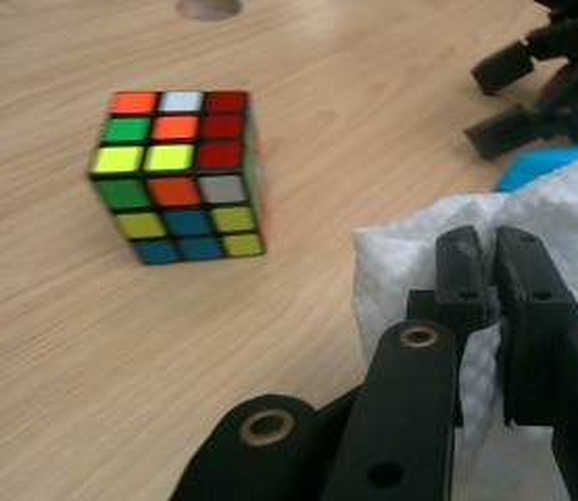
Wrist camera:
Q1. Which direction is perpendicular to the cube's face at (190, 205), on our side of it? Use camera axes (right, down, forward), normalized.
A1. [0.00, 0.77, -0.64]

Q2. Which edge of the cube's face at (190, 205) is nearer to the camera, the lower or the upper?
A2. upper

